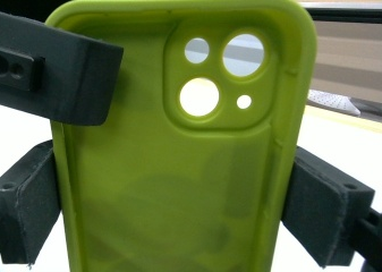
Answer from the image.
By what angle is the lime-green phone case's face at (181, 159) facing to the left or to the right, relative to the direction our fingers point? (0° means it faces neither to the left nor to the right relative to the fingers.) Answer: 2° left
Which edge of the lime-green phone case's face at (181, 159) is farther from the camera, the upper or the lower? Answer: Lower
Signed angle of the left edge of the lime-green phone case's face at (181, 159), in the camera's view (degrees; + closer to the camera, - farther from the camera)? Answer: 7
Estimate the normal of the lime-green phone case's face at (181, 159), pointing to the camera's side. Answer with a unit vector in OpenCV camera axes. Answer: x=0.15, y=0.28, z=-0.95
